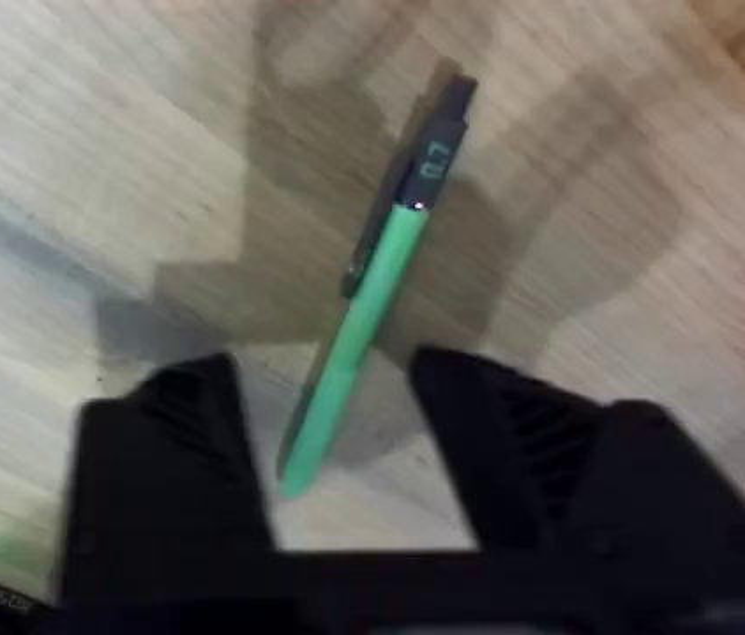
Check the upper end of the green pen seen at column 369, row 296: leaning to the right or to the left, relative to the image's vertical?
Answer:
to the right
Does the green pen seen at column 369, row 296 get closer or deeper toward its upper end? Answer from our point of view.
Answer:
closer
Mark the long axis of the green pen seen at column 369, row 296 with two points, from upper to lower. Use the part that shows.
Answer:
column 458, row 74 and column 287, row 497
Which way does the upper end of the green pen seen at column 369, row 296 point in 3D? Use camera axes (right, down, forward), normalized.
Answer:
[0.33, -0.83, -0.44]
